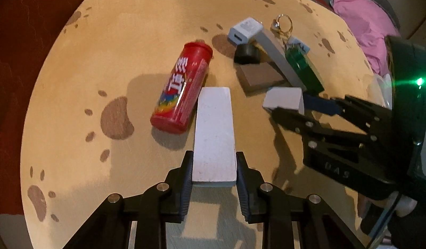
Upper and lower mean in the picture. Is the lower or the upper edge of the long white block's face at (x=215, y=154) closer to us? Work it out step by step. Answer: Normal (right, down, forward): [0.03, -0.56, -0.83]
Result: Lower.
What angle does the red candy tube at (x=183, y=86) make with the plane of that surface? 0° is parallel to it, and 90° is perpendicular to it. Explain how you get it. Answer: Ends: upper (x=203, y=42); lower (x=165, y=132)
Axis, lower to upper (right, down, forward): [0.27, -0.92, 0.29]
Other normal: [0.03, -0.56, -0.83]
Result: 16°.
